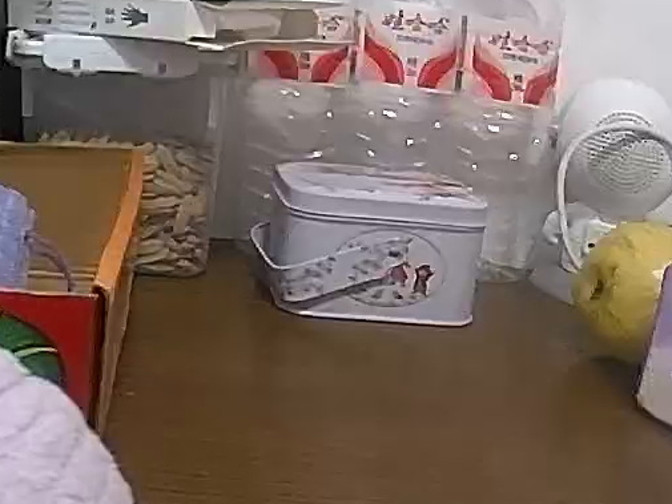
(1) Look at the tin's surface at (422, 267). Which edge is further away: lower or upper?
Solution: the lower edge
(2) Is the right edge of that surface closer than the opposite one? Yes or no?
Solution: no
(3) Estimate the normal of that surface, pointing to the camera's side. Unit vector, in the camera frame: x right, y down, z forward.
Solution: (0.24, 0.23, -0.94)
